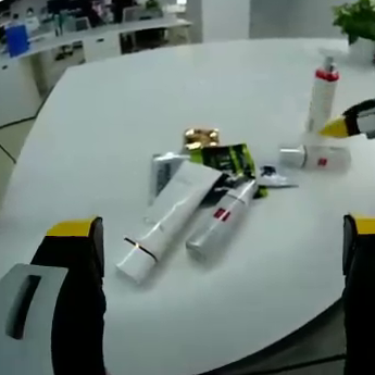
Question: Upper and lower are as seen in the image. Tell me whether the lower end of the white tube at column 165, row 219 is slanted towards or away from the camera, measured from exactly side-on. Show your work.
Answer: Ends: lower column 124, row 274; upper column 206, row 162
Axis, upper to lower (right, down, forward): (-0.47, 0.65, -0.60)
Result: Towards.

